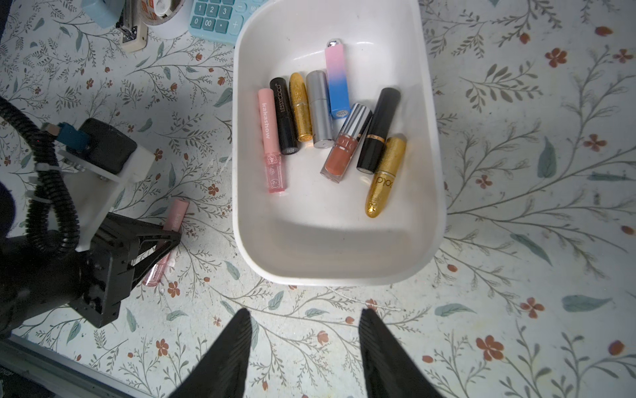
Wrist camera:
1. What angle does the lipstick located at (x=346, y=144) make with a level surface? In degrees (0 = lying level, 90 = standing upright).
7°
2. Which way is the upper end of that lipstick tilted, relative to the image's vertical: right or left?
right
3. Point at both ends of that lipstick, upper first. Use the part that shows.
(x=363, y=105) and (x=329, y=179)
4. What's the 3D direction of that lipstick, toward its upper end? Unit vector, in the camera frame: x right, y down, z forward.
[0.44, -0.89, -0.10]
